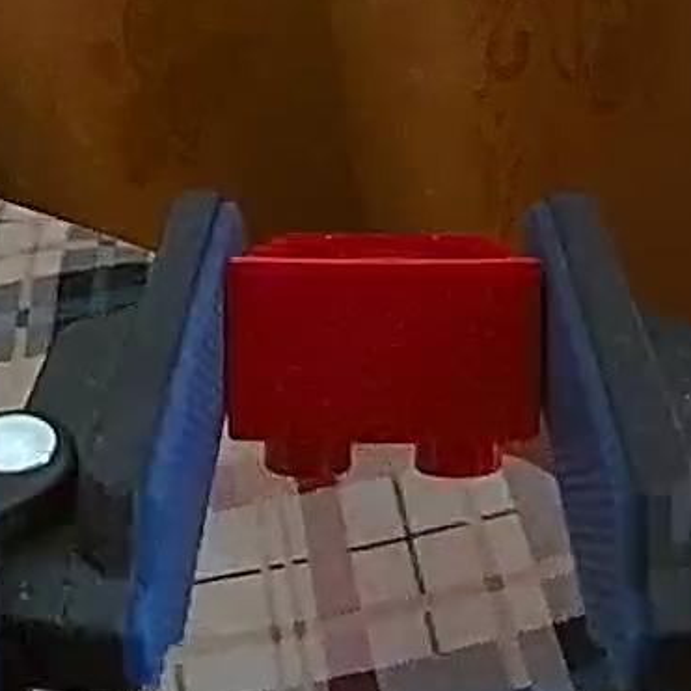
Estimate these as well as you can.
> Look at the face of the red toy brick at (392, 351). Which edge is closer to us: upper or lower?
The upper edge.
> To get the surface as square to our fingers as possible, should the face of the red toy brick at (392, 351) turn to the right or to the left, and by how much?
Turn it 2° to the right.
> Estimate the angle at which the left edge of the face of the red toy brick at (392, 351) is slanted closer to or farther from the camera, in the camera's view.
1° farther from the camera.
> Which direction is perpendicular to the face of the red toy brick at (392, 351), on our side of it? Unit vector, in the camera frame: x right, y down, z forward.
x=-0.05, y=0.25, z=-0.97
